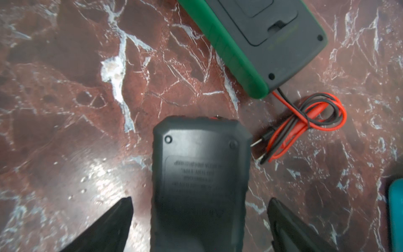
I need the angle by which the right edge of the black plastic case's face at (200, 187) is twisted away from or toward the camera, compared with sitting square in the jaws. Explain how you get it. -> Normal (right, down, forward): x=0.00, y=-0.05, z=-1.00
Line between the fingertips: x=1.00, y=0.01, z=0.02
Result: toward the camera by 1 degree
